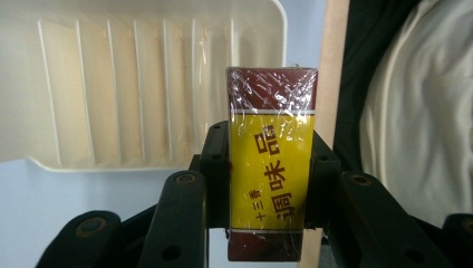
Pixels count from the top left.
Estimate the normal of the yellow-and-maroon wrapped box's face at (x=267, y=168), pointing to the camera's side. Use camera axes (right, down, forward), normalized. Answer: x=-0.01, y=0.19, z=-0.98
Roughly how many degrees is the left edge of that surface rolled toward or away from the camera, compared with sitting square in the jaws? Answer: 1° away.
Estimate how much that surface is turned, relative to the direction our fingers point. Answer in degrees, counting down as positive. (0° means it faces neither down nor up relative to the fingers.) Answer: -6
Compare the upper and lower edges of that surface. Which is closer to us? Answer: Upper.
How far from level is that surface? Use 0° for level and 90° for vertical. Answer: 3°.
